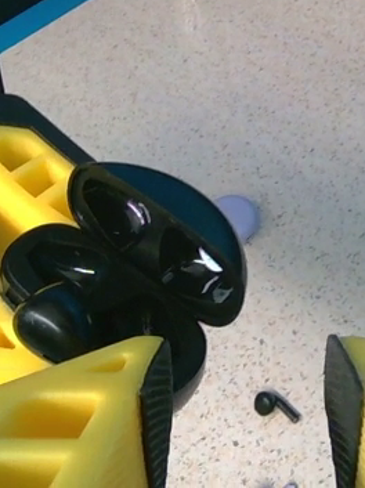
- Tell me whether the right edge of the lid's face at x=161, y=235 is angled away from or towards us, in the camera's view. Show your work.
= Normal (right, down, forward): (-0.52, 0.25, -0.82)
Result: towards us
